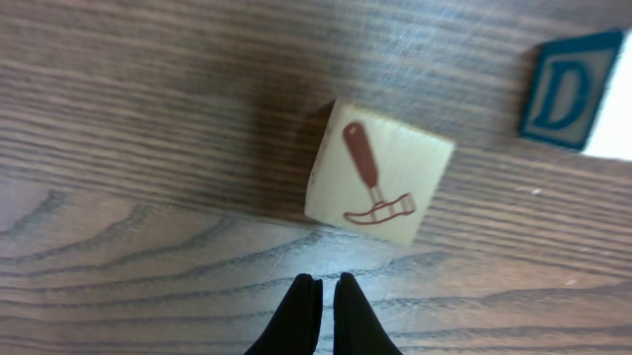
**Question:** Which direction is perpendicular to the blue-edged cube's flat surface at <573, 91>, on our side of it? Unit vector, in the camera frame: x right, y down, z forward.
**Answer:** x=-0.99, y=-0.11, z=-0.02

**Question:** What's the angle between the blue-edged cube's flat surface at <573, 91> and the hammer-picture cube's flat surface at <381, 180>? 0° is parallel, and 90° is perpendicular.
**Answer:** 89 deg

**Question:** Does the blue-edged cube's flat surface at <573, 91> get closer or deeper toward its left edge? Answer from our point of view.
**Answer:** Deeper

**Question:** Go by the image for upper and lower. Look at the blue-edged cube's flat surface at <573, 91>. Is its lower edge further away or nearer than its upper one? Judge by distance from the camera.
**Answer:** Nearer

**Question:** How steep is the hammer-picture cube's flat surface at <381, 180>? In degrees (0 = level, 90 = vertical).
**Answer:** 1 deg

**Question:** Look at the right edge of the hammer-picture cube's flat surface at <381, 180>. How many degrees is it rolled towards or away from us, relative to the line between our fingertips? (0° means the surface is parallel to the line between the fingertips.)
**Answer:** 1 deg towards

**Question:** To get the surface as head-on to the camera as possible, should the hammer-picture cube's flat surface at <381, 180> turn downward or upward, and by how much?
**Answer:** Turn it 16 deg up

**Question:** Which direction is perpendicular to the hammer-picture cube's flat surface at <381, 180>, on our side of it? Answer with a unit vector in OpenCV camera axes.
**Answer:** x=-0.03, y=0.26, z=-0.96

